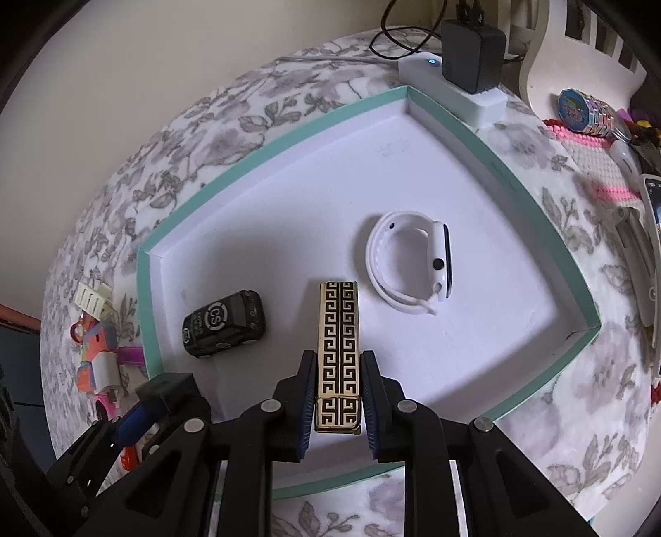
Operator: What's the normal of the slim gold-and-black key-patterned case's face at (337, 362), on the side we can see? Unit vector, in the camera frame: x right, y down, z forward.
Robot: x=-0.04, y=-0.60, z=-0.80
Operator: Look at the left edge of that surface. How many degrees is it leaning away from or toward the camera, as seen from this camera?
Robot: away from the camera by 1 degree
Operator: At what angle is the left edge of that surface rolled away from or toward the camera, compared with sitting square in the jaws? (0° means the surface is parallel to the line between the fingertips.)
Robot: away from the camera by 2 degrees
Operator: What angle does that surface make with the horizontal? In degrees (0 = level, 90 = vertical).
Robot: 22 degrees
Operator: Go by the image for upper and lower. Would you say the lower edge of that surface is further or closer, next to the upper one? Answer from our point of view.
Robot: closer
